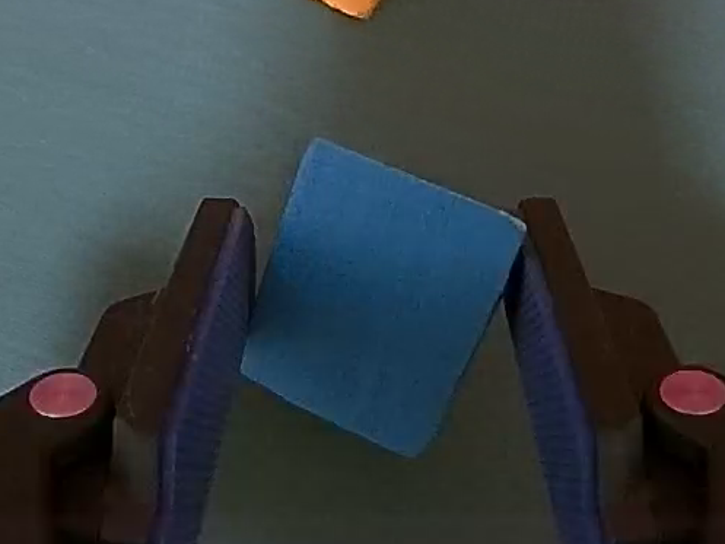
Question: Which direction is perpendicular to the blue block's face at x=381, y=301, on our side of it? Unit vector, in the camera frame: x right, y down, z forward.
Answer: [-0.32, 0.33, -0.89]

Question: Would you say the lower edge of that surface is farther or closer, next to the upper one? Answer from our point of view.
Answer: Farther.

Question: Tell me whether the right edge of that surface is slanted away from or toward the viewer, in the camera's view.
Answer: Toward.

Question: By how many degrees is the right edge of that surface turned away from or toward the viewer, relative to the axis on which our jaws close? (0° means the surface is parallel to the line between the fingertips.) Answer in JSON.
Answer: {"direction": "toward", "degrees": 18}

